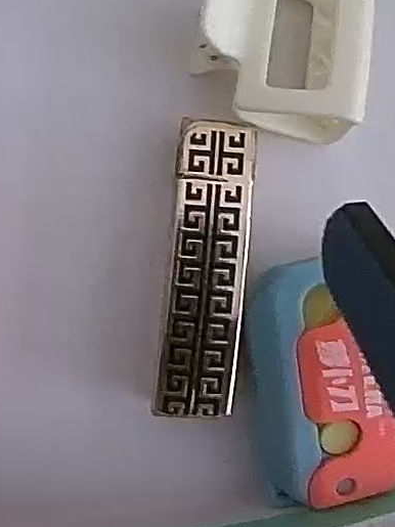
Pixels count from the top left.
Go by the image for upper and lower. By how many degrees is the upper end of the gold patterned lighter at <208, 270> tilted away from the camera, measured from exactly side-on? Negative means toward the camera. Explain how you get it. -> Ends: upper <213, 120>; lower <198, 419>
Axis, lower to upper (right, down, forward): [0.04, -1.00, 0.00]
Result: -1
